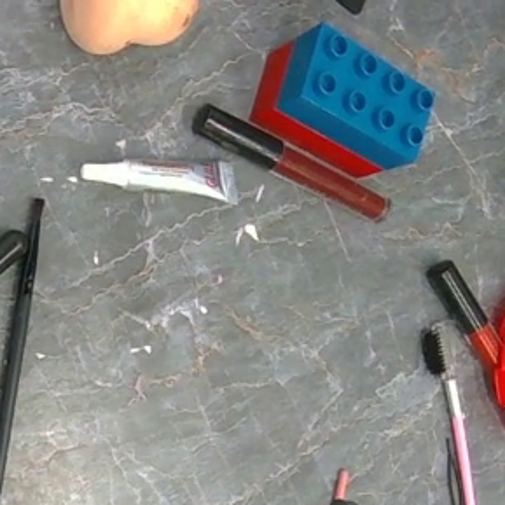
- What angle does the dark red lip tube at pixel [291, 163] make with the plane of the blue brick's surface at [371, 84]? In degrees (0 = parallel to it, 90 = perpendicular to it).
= 2°
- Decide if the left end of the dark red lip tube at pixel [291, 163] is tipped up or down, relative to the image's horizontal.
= Up
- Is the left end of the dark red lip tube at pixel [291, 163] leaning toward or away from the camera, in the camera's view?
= Toward
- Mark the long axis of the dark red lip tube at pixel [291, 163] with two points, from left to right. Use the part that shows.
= [196, 115] and [387, 213]
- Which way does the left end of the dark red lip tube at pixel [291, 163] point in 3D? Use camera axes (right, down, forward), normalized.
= [-0.82, -0.37, -0.44]
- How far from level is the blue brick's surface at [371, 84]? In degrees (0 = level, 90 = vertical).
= 2°
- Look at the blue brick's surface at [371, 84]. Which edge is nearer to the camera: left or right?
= Left
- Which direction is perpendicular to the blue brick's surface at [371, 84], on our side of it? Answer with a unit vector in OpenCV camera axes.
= [0.53, -0.06, -0.85]
